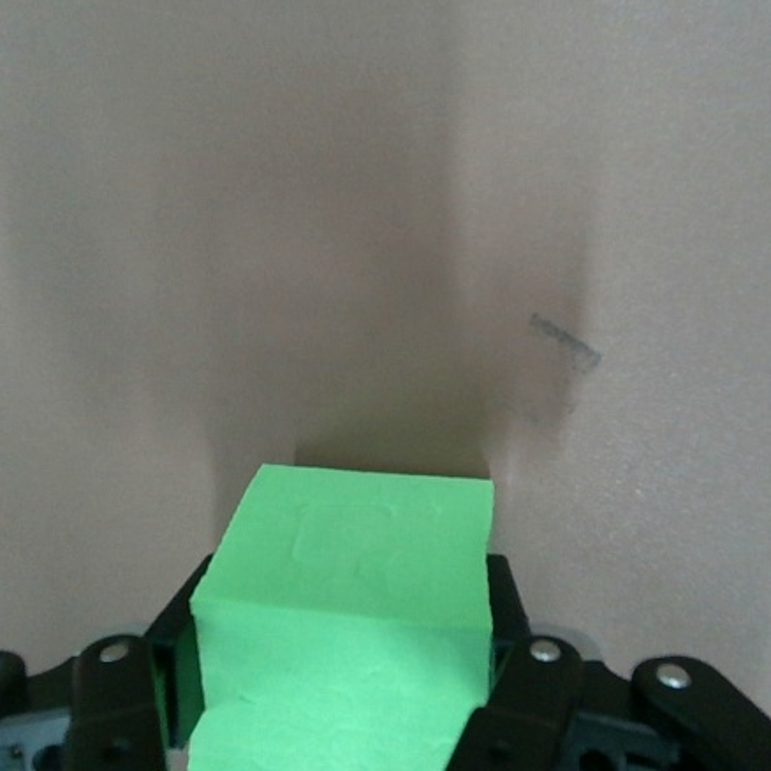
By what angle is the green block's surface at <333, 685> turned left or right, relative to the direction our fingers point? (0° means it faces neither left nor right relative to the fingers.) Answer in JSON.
{"direction": "left", "degrees": 4}
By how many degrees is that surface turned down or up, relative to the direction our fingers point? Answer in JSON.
{"direction": "down", "degrees": 10}
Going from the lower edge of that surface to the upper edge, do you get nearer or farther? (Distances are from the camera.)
Nearer
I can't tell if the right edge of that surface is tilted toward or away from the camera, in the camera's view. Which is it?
Toward
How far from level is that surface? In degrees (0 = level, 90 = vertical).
4 deg
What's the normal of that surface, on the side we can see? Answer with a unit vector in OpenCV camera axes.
(-0.08, 0.31, -0.95)
